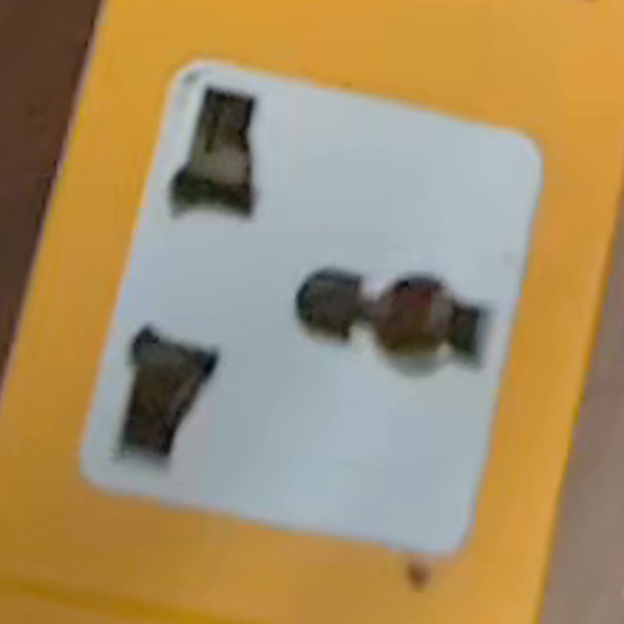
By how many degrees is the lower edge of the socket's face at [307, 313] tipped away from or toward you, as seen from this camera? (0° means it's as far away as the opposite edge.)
3 deg away.
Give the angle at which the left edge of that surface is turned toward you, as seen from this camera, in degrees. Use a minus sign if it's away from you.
0
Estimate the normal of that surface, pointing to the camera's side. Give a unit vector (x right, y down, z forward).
x=0.00, y=0.05, z=-1.00
